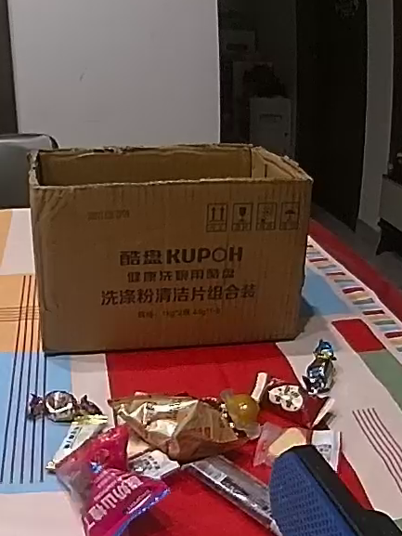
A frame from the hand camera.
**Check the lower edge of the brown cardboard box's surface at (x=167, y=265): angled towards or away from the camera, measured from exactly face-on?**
away

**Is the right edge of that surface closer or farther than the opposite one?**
farther

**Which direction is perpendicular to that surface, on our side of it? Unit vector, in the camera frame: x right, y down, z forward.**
(0.23, 0.41, -0.88)

